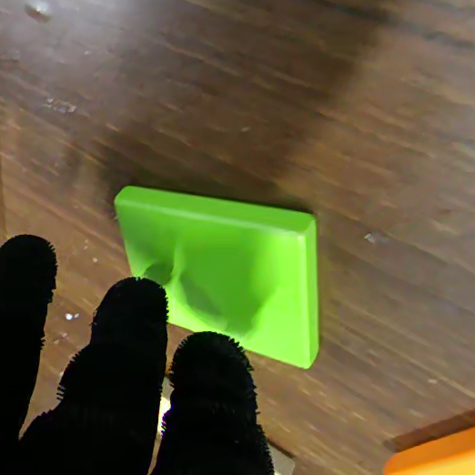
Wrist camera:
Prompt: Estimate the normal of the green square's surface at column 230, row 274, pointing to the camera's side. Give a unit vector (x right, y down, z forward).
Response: x=-0.39, y=0.63, z=-0.68

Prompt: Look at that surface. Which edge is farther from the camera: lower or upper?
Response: Lower

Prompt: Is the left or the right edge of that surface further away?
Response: Left

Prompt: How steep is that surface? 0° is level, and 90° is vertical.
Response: 1 degree

